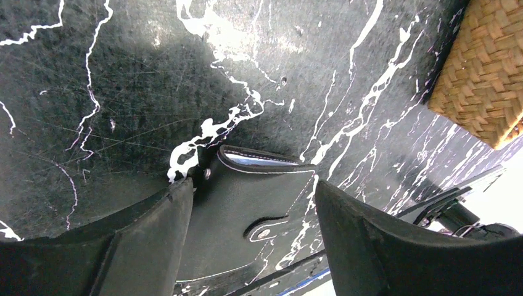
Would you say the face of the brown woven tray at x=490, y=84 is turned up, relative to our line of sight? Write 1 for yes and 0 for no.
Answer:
0
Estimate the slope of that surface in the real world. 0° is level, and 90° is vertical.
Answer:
90 degrees
